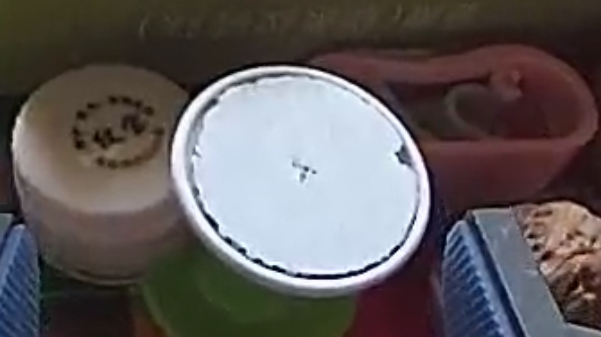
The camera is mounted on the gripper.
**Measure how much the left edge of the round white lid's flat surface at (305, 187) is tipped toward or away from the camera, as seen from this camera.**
19° toward the camera

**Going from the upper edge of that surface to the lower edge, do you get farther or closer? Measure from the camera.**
Closer

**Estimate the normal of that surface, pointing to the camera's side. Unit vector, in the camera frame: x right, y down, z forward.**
[0.28, -0.52, -0.81]

